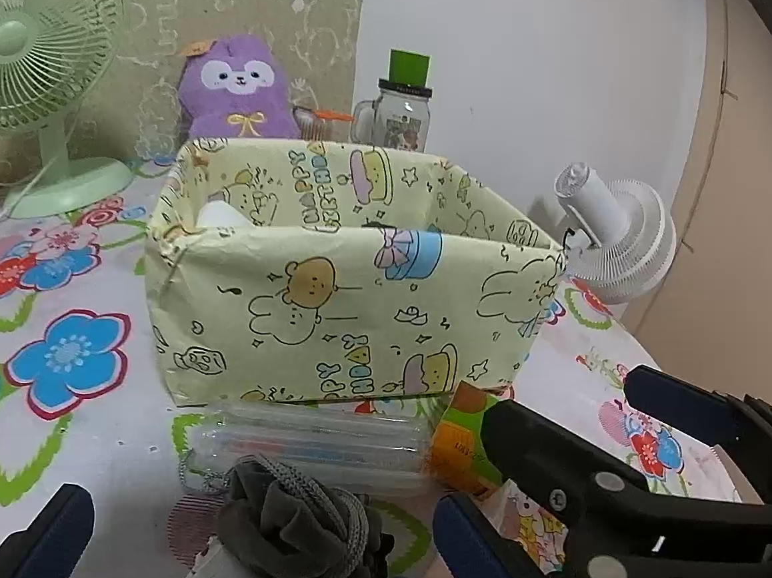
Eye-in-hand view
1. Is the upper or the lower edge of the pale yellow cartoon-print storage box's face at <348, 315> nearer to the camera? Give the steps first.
Normal (right, down, forward): (0.32, 0.58, -0.75)
Result: upper
